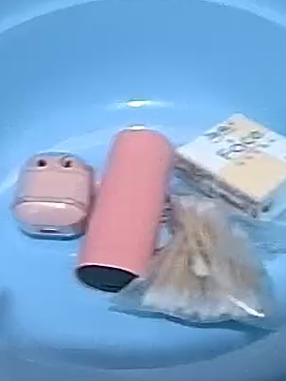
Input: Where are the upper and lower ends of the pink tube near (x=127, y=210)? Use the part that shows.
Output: (x=145, y=128) and (x=108, y=291)
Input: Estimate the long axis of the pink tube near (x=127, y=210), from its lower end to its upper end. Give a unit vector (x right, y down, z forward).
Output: [0.16, -0.81, 0.56]
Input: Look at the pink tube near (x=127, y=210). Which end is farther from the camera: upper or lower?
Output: Upper.
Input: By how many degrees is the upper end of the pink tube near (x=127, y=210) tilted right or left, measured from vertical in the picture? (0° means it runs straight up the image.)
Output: Right by 13°.
